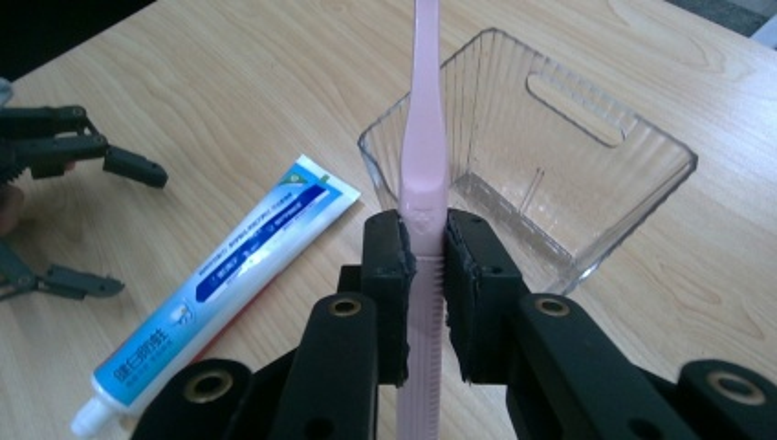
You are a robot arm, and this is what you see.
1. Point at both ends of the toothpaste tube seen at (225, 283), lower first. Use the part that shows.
(79, 436) and (333, 169)
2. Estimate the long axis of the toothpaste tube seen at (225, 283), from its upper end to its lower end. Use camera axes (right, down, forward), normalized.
[-0.57, 0.71, -0.41]
